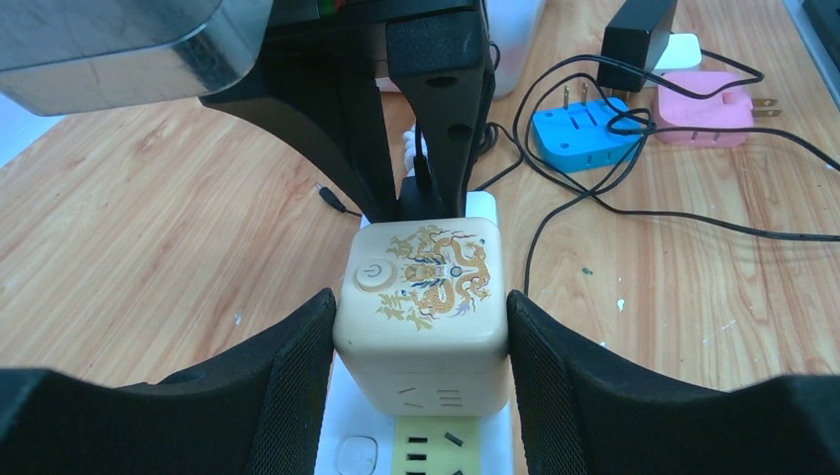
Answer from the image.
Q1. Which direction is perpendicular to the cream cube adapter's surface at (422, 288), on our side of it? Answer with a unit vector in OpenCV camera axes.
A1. (-0.19, -0.63, -0.75)

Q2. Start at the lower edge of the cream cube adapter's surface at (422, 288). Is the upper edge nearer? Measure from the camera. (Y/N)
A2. N

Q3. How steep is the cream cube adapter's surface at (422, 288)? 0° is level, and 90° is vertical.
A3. 1 degree.

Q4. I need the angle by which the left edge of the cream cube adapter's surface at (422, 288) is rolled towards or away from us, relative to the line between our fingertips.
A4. 11 degrees away.

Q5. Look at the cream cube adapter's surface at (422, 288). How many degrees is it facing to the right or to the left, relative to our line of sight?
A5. 13 degrees left.

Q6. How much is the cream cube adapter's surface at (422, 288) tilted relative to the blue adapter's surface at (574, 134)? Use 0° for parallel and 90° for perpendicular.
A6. 1 degree.

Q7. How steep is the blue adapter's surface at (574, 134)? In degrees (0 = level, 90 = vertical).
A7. 1 degree.

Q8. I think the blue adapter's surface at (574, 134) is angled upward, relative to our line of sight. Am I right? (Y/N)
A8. Y

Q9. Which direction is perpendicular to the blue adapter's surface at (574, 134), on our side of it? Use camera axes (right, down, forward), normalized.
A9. (-0.18, -0.61, -0.77)

